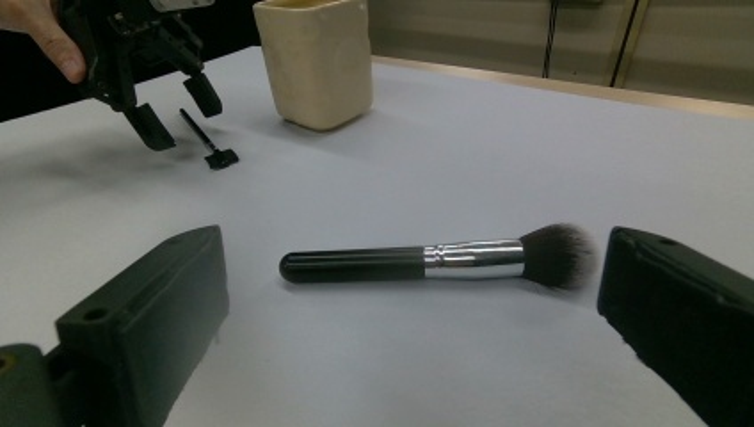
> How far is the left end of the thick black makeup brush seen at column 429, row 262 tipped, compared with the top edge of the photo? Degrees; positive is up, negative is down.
-2
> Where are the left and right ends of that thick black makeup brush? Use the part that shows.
column 280, row 268 and column 593, row 256
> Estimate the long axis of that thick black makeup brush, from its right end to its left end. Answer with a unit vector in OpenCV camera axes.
[-0.99, 0.05, 0.11]
